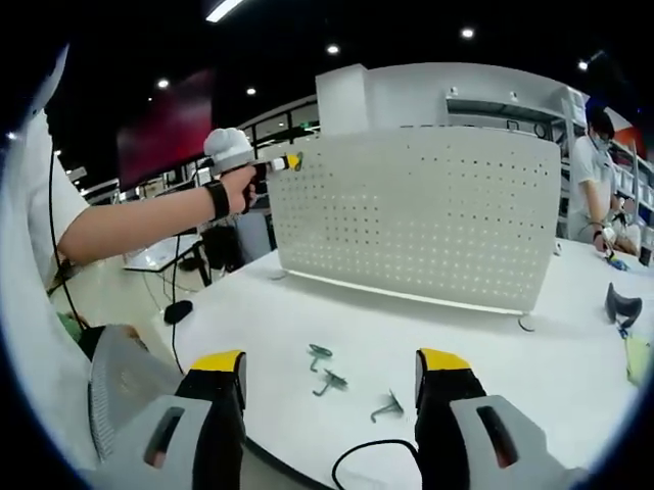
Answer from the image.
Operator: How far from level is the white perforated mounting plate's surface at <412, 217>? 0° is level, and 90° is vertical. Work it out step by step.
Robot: Normal (right, down, forward): [-0.53, 0.34, -0.78]
Up: [-0.10, -0.94, -0.33]
Result: 90°
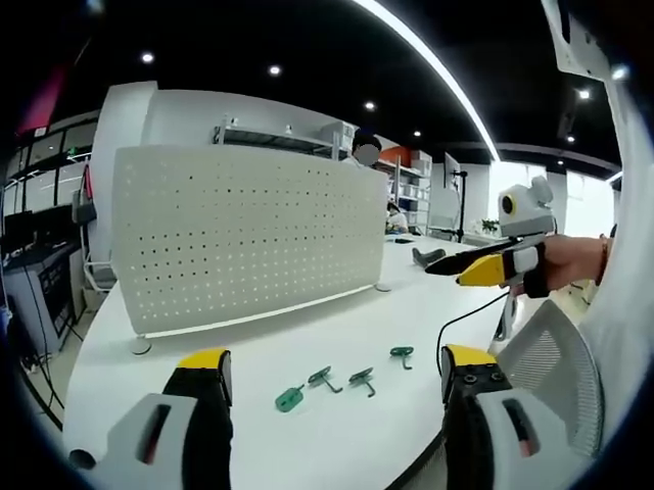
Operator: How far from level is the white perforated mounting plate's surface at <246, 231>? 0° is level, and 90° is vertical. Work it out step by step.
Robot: Normal (right, down, forward): [0.60, 0.19, -0.77]
Up: [0.05, -0.98, -0.19]
Result: 89°
